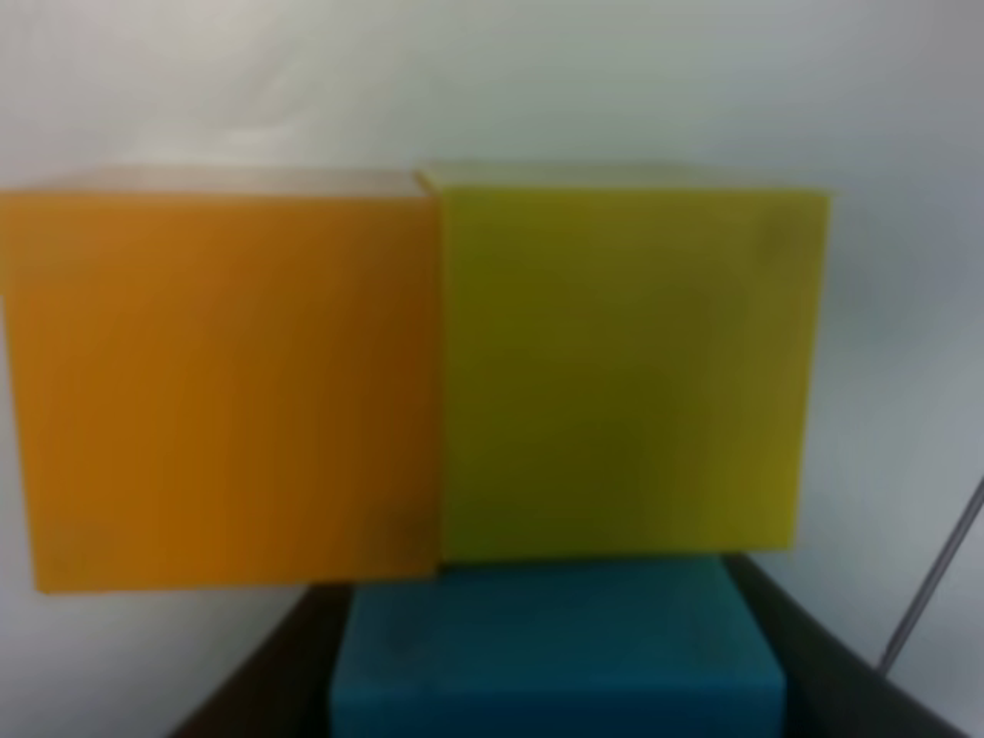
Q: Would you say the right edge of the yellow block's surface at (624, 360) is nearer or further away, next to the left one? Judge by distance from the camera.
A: Further away
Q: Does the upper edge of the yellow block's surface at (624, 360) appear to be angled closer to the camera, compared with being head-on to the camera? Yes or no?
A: Yes
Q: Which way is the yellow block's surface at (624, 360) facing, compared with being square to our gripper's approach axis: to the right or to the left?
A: Right
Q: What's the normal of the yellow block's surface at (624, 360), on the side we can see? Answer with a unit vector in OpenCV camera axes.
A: x=0.17, y=0.26, z=-0.95
